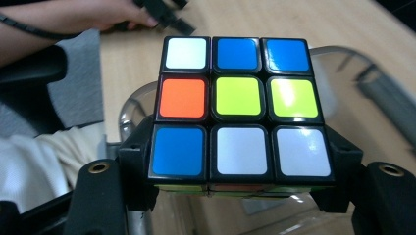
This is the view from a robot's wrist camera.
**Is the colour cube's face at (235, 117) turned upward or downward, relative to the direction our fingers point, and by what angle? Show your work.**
Normal (right, down, forward): [-0.01, -0.38, -0.92]
Fingers: [-0.01, -0.30, 0.96]
Result: 40 degrees upward

